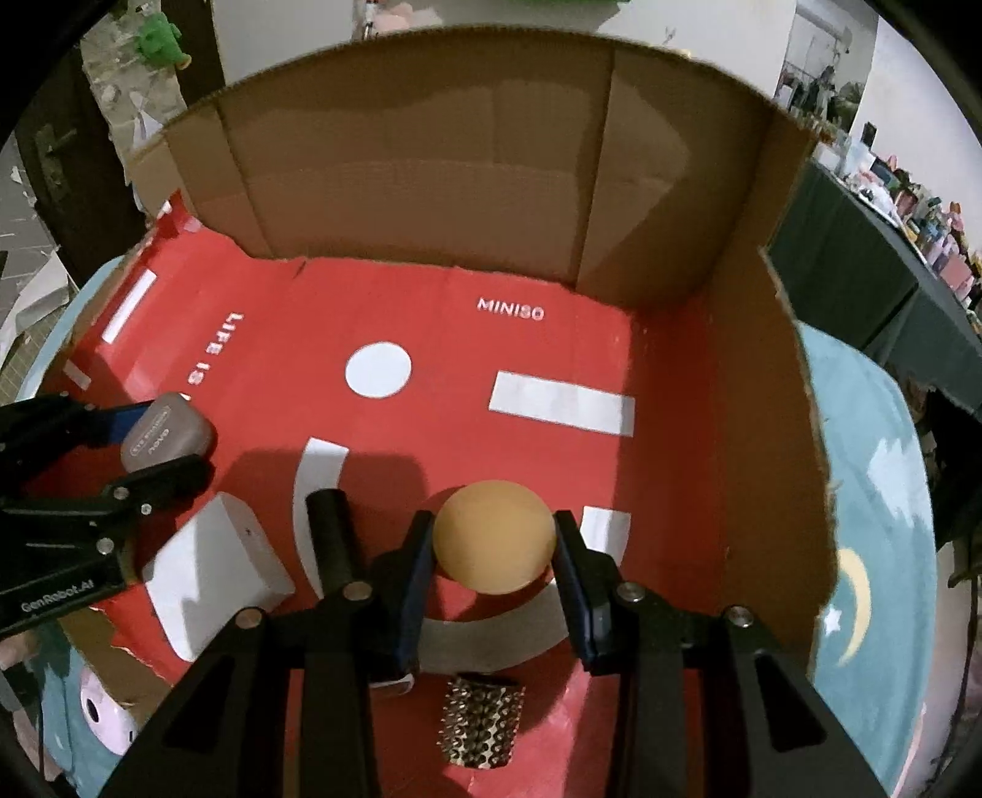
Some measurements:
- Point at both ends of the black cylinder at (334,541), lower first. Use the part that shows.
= (346,594) and (326,488)
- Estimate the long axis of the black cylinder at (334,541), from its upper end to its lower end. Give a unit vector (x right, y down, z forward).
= (0.32, 0.79, -0.53)
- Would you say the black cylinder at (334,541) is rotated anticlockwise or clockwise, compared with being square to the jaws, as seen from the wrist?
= anticlockwise
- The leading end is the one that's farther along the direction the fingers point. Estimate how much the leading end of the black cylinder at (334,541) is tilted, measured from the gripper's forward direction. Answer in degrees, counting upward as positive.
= 45
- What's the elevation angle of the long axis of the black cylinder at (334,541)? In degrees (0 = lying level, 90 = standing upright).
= 2°
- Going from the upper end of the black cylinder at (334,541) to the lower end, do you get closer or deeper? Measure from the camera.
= closer
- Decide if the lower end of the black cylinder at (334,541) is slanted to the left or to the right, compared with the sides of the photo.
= to the right
